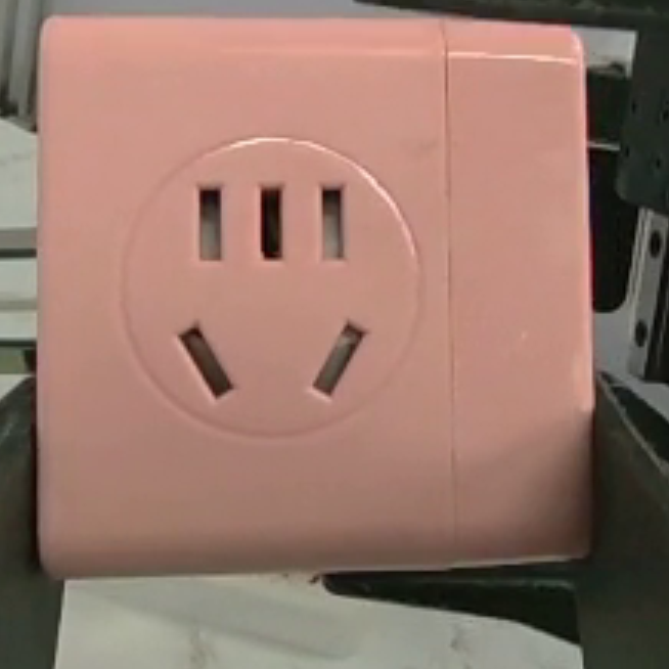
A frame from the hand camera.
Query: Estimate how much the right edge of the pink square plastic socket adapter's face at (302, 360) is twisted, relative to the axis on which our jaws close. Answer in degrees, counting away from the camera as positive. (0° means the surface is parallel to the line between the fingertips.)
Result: 4
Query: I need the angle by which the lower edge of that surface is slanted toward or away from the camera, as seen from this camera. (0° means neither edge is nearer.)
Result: 1° toward
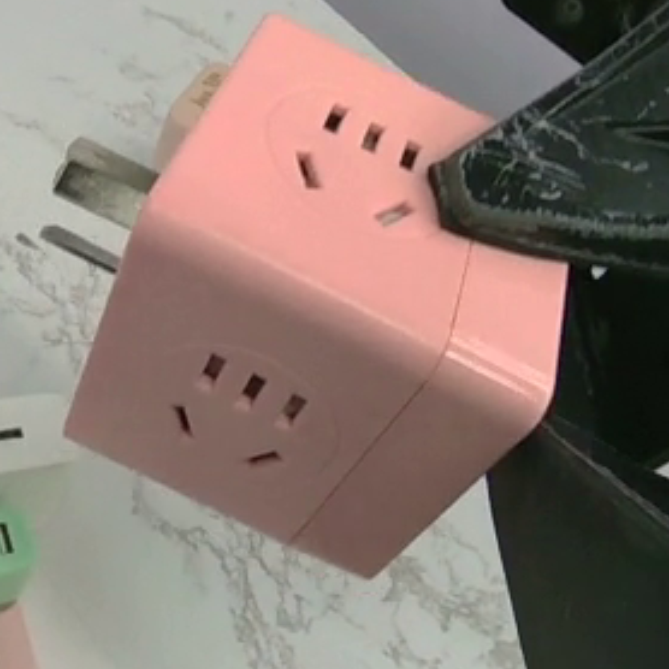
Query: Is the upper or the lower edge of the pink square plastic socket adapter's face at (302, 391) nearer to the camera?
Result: upper
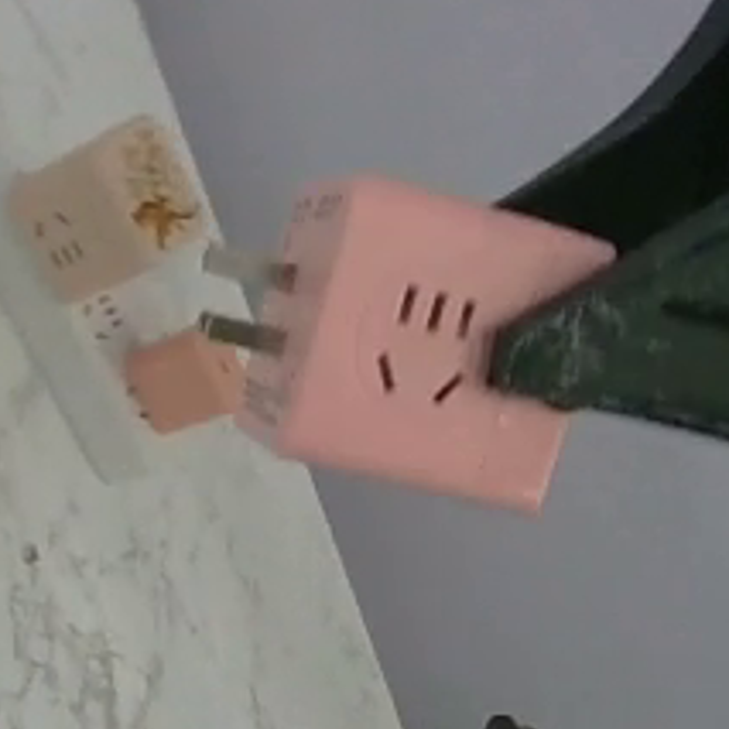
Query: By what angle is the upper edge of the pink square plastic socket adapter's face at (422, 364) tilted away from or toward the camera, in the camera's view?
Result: 9° toward
